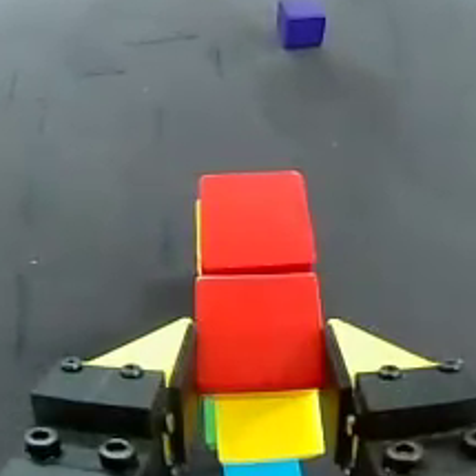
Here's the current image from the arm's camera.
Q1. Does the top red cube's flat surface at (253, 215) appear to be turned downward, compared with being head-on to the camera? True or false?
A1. false

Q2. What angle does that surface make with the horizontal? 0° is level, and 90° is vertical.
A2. 3 degrees

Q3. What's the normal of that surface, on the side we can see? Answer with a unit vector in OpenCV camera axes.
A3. x=-0.04, y=-0.50, z=-0.87

